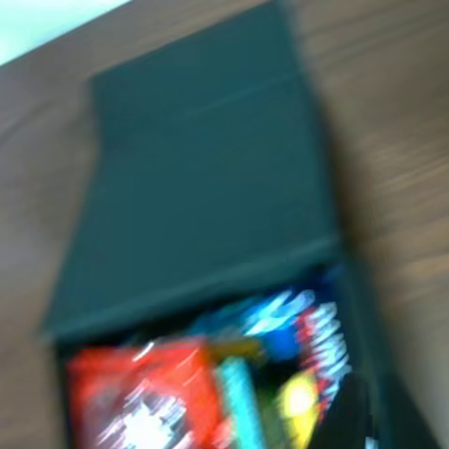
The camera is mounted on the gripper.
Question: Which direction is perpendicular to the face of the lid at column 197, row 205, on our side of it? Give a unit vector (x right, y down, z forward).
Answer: (-0.50, -0.59, -0.63)

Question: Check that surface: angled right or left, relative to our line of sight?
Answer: left

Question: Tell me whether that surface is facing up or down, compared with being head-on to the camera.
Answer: up

